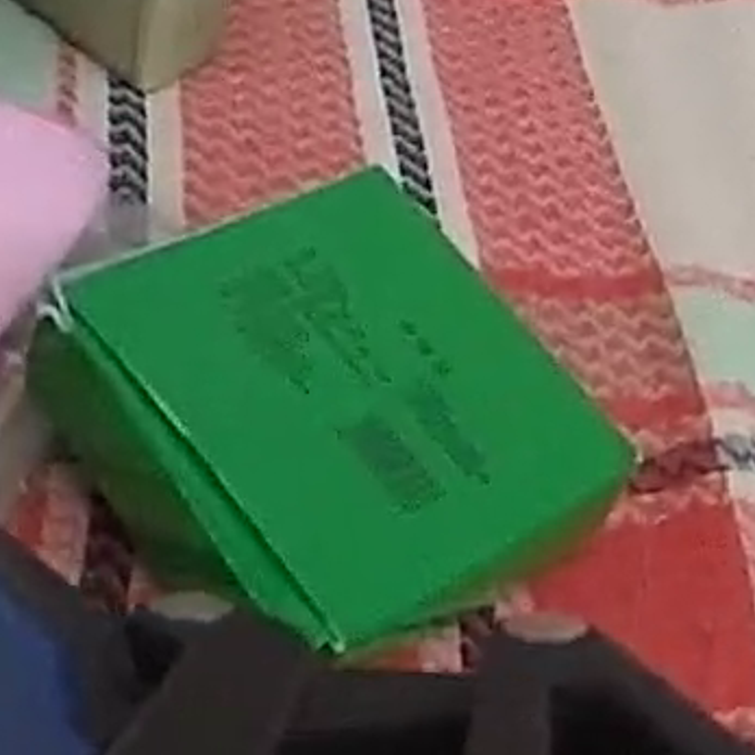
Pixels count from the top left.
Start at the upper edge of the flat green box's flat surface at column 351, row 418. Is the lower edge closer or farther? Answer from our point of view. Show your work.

Normal (right, down, forward): [0.38, -0.62, -0.69]
Result: closer

